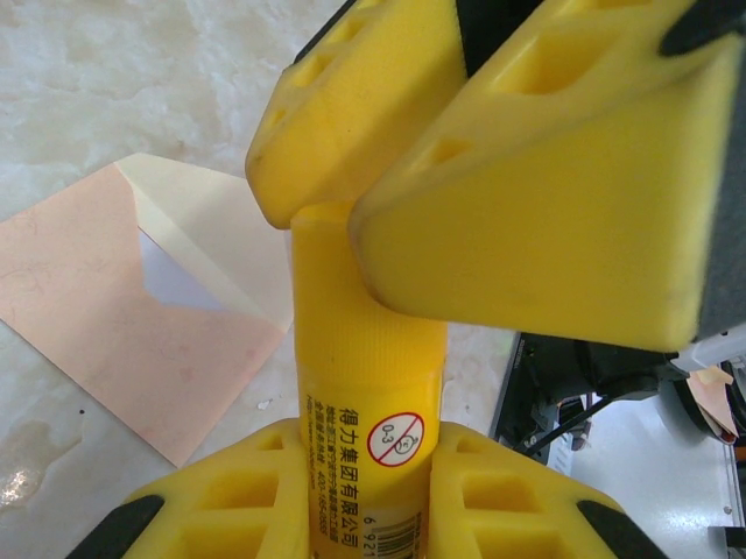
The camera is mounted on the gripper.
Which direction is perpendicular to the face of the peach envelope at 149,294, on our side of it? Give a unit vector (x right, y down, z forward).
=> [0.63, -0.37, -0.69]
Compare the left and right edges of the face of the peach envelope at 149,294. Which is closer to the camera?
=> the left edge
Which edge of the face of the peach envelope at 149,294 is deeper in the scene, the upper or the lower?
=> the upper edge
